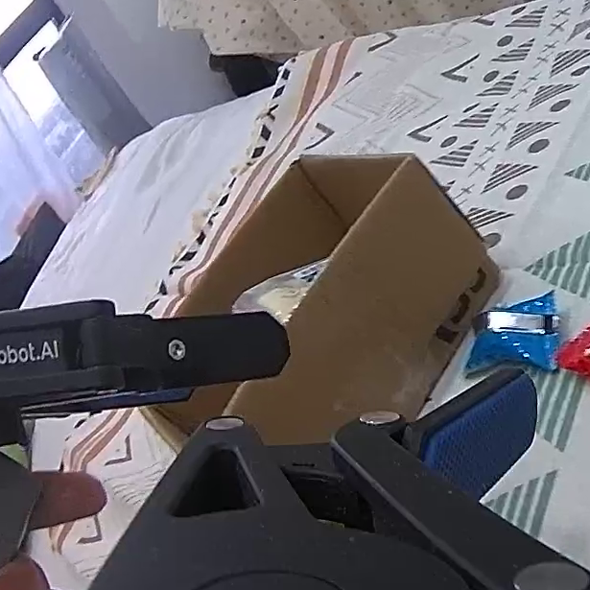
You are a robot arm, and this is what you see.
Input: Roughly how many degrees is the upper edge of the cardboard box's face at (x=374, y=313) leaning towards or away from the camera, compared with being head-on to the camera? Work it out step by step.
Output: Normal (right, down, forward): (0.40, 0.08, -0.91)
Result: 6 degrees towards
